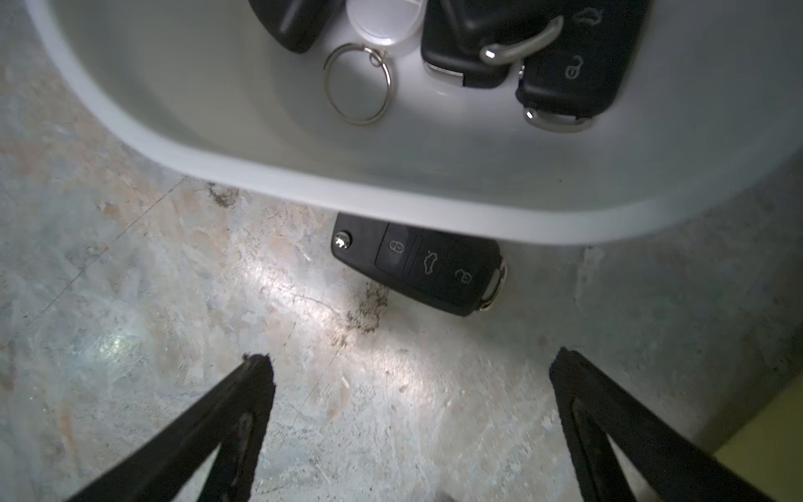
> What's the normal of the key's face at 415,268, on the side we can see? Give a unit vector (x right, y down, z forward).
(-0.15, 0.14, -0.98)
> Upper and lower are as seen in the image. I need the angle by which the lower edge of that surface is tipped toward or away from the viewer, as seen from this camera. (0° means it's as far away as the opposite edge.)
12 degrees away from the viewer
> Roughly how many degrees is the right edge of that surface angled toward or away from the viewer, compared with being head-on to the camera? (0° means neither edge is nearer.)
6 degrees toward the viewer
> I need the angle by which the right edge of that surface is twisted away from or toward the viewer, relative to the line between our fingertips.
8 degrees toward the viewer
